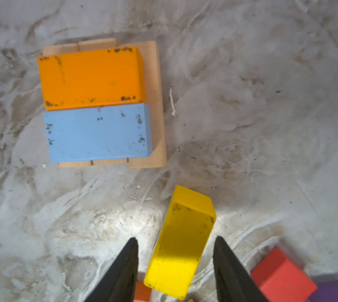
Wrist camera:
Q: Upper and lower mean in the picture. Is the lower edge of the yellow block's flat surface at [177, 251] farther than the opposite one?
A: Yep.
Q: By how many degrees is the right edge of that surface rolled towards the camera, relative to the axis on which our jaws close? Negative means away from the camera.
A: 5
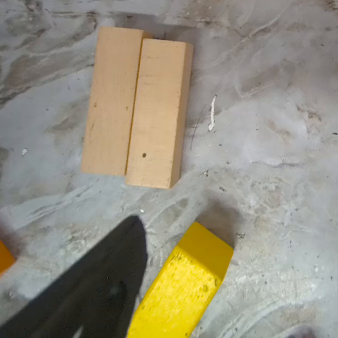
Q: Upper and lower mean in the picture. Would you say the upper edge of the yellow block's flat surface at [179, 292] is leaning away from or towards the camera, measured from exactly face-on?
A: Towards.
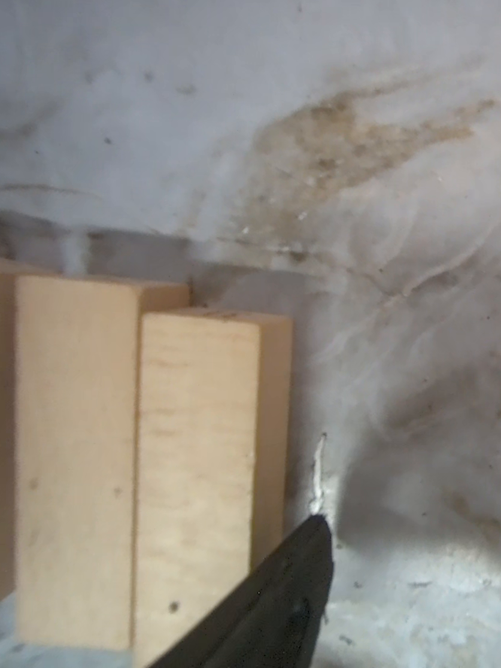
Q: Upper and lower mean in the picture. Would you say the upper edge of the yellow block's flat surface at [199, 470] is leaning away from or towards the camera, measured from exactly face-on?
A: Towards.
